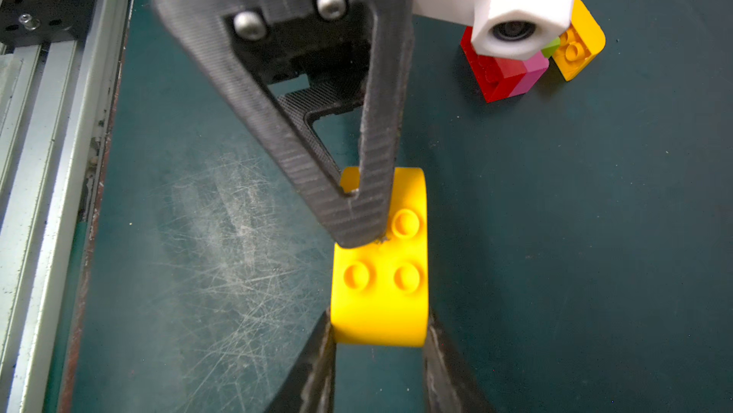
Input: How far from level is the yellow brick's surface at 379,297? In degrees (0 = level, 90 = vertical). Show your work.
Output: Normal (right, down, forward): (-0.02, -0.09, -1.00)
Up: (0.02, -0.23, -0.97)
Result: 9 degrees.
